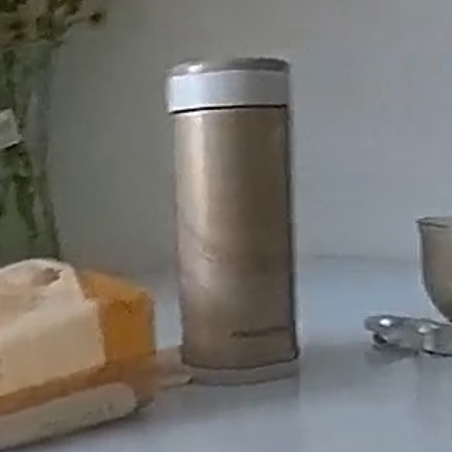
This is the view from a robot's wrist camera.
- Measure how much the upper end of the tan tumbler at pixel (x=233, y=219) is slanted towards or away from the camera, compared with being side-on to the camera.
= 4 degrees towards
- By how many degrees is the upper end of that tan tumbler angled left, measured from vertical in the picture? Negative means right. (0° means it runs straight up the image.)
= 1
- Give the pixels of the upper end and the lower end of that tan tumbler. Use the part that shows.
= (x=231, y=59) and (x=236, y=381)
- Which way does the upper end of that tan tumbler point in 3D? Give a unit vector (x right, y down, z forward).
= (-0.03, -1.00, -0.07)
